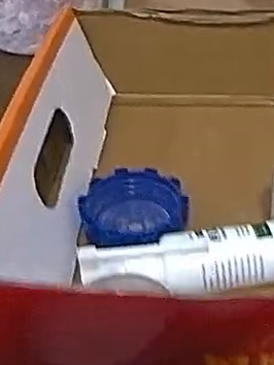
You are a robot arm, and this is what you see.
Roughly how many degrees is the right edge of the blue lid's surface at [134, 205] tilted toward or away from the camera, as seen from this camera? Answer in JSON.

{"direction": "toward", "degrees": 3}

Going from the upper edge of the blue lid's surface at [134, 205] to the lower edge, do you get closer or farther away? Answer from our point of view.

closer

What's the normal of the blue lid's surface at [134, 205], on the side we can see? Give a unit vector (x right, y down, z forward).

[-0.03, -0.78, -0.62]

